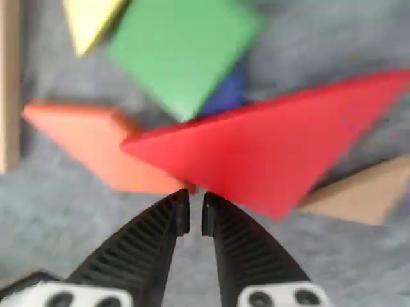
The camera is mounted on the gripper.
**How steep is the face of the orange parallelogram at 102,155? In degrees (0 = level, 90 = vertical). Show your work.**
Normal (right, down, forward): x=-0.13, y=0.53, z=-0.83
Up: x=-0.14, y=0.52, z=-0.84
Result: 1°

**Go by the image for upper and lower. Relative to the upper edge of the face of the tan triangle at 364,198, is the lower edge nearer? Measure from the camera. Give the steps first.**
Normal (right, down, forward): x=-0.13, y=0.50, z=-0.86
Result: nope

